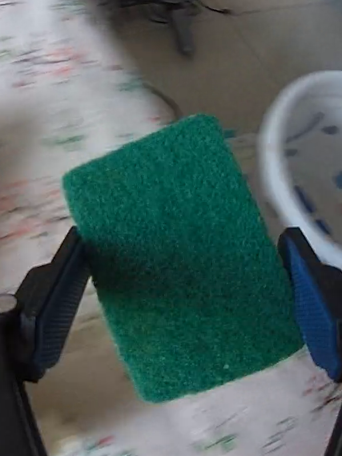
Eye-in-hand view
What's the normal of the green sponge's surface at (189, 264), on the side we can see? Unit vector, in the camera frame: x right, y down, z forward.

[-0.10, -0.06, -0.99]

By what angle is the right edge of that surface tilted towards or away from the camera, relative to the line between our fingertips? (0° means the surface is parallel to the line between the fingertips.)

towards by 5 degrees

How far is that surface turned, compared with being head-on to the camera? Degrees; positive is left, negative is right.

3

